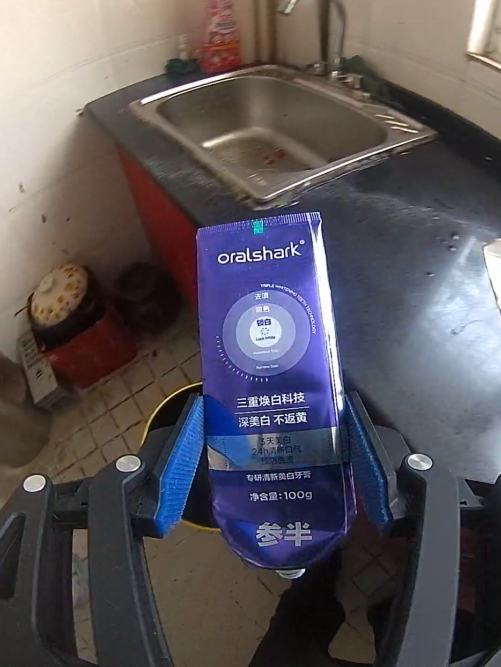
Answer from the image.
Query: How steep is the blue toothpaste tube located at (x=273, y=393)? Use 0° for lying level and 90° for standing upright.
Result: 14°
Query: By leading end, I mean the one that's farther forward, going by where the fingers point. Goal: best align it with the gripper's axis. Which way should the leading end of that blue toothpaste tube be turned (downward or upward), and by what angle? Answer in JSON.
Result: {"turn": "down", "degrees": 58}
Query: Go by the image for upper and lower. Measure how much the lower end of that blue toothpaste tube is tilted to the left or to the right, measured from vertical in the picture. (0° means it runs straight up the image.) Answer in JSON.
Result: {"direction": "right", "degrees": 4}
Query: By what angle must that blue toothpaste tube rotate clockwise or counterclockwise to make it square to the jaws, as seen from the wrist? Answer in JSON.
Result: {"turn": "CW", "degrees": 5}
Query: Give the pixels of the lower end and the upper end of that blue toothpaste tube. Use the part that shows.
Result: (x=287, y=569) and (x=260, y=215)
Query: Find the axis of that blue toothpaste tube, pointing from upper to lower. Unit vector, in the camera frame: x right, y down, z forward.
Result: (0.06, 0.97, -0.25)
